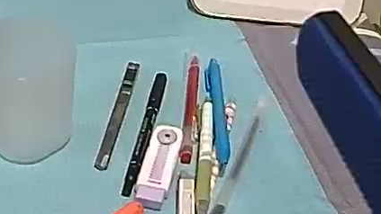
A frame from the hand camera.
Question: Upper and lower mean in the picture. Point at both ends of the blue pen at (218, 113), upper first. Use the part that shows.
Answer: (211, 59) and (224, 168)

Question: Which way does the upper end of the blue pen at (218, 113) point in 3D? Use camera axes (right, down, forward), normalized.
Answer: x=-0.05, y=-0.66, z=0.75

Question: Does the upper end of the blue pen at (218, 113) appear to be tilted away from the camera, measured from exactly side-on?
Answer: Yes

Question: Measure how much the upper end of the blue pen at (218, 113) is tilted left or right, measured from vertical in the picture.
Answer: 7° left

